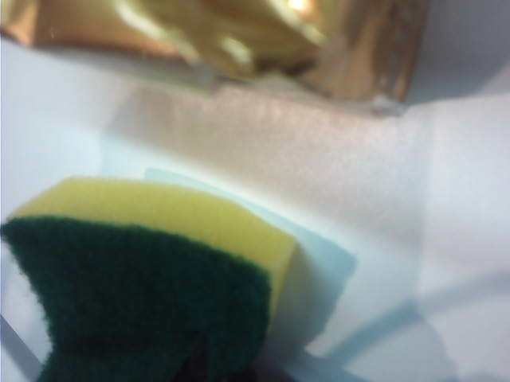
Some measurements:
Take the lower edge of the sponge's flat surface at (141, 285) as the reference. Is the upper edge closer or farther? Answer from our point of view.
closer

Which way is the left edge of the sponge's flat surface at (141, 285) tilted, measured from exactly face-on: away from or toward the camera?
away from the camera

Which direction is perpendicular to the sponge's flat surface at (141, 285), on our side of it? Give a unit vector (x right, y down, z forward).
(-0.19, 0.21, -0.96)

